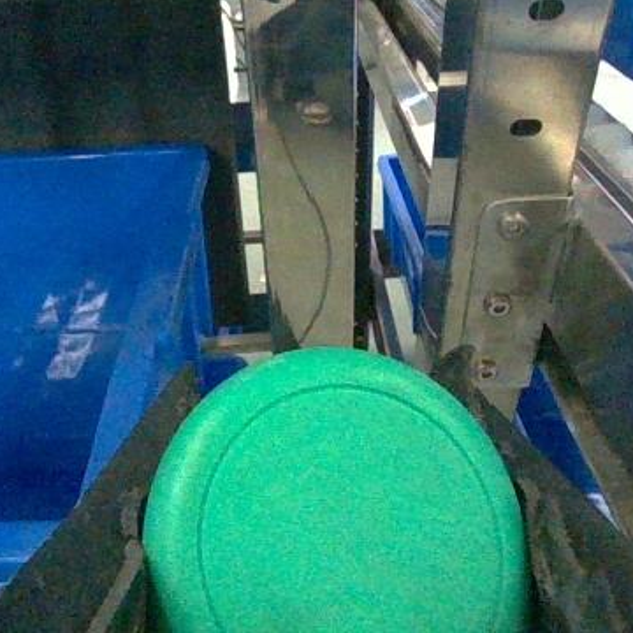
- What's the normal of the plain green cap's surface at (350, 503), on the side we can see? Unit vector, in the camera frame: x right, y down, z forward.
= [0.14, -0.25, -0.96]
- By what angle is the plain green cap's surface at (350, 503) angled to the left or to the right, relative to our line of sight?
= right by 10 degrees
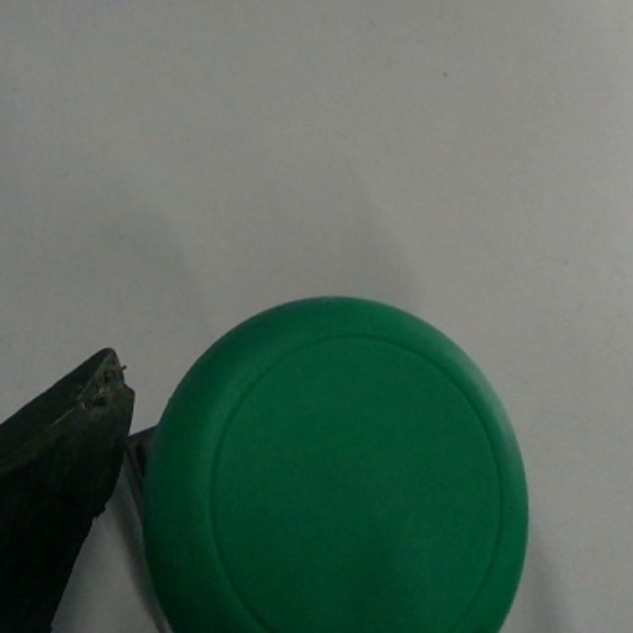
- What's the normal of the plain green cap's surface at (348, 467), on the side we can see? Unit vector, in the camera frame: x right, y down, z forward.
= [0.20, -0.17, -0.96]
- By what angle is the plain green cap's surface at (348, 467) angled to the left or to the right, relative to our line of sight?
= right by 14 degrees
